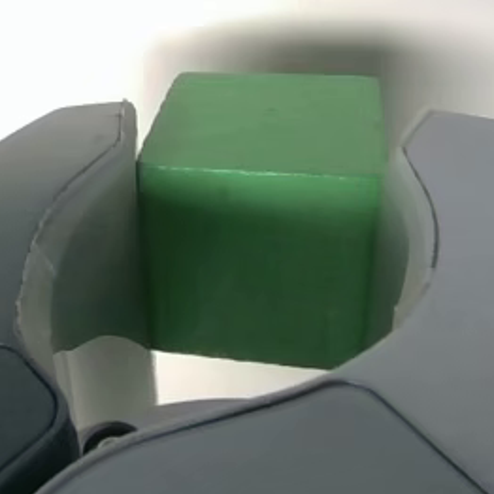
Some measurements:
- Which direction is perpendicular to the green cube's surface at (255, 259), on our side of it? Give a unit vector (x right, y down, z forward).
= (-0.10, 0.54, -0.83)
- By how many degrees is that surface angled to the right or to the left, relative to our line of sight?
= Left by 6 degrees
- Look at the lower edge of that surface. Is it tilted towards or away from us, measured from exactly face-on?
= Away
